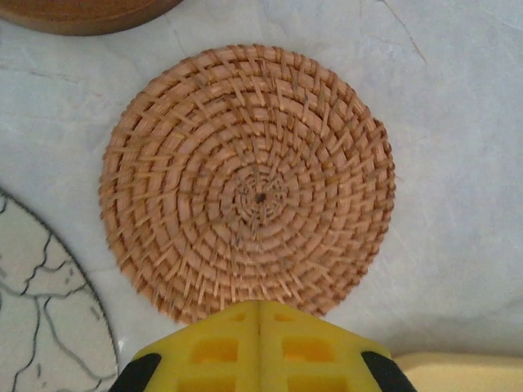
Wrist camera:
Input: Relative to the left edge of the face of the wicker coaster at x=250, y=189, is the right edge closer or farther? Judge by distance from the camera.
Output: Farther
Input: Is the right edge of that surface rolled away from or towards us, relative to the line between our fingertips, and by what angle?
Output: 9° away
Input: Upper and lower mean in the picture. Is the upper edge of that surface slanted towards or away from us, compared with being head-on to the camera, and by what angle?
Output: 8° towards
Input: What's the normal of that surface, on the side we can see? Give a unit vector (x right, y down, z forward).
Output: [0.17, 0.15, -0.97]
